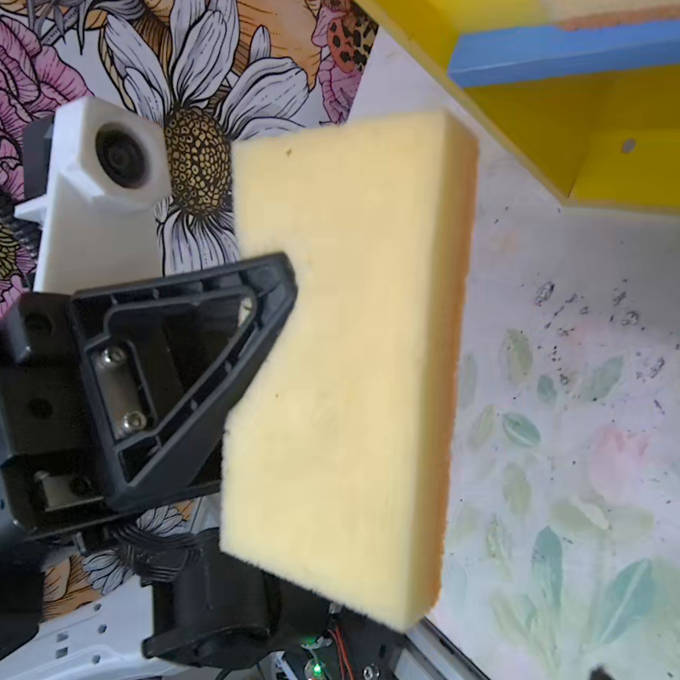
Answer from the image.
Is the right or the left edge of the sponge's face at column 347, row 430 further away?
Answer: left
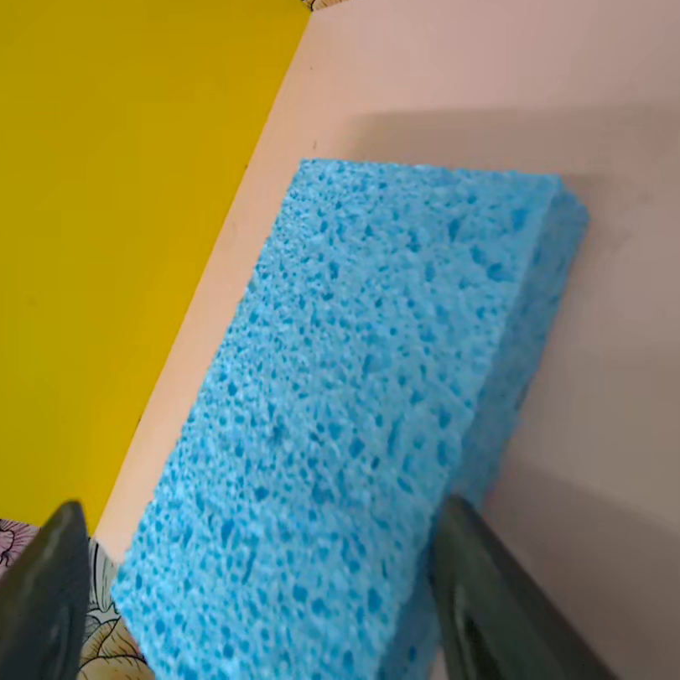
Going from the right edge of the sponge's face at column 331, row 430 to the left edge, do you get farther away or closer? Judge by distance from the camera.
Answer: farther away
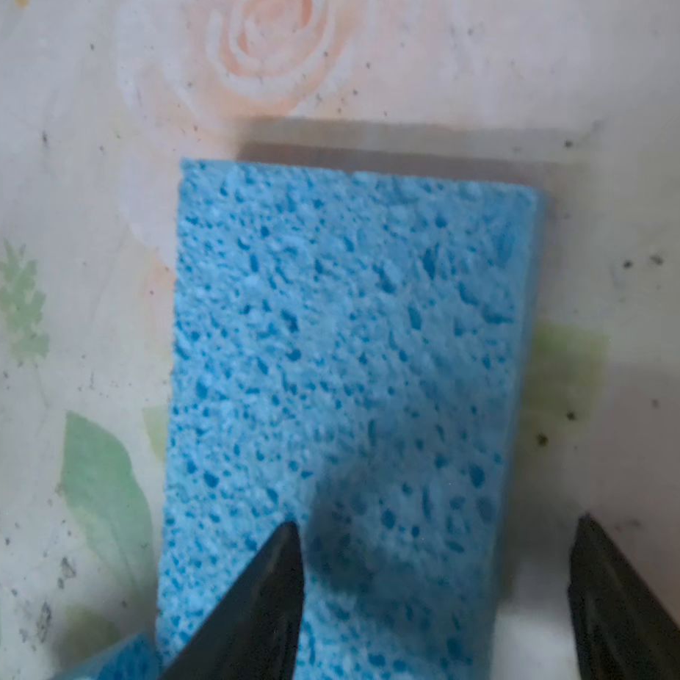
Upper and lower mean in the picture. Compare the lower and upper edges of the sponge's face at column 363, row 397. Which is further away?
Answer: lower
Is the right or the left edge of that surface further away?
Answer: left
